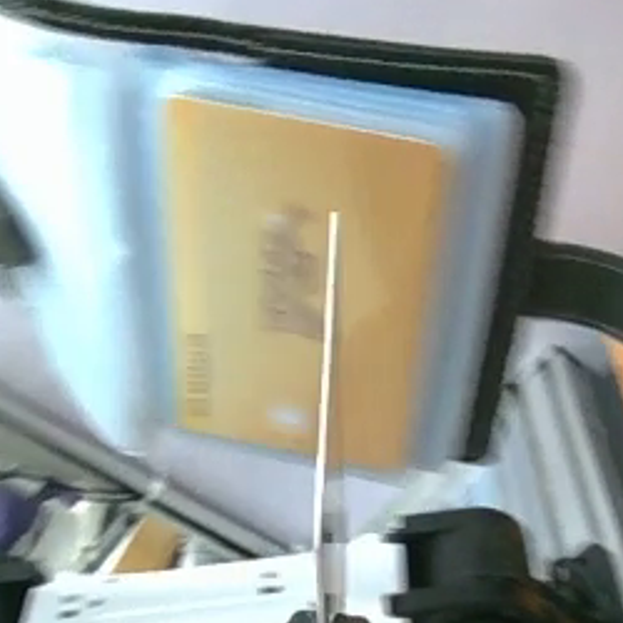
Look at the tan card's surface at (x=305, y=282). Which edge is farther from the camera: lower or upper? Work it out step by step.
Normal (right, down, forward): (-0.26, 0.55, -0.80)
Result: The lower edge
